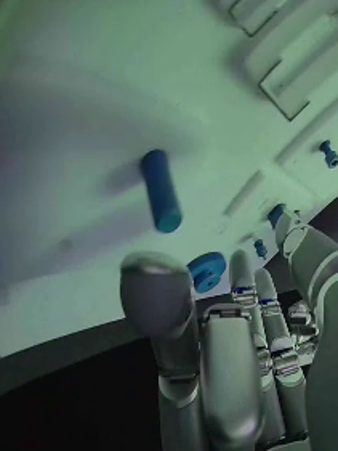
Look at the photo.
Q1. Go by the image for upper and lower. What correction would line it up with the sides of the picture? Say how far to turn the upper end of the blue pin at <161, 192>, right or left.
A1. Turn it right by 13 deg.

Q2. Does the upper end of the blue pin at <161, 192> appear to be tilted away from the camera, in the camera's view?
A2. Yes.

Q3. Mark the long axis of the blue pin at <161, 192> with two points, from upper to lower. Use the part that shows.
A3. <152, 150> and <171, 232>

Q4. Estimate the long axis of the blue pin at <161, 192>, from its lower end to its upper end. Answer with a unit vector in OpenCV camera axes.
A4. (-0.26, -0.72, 0.64)

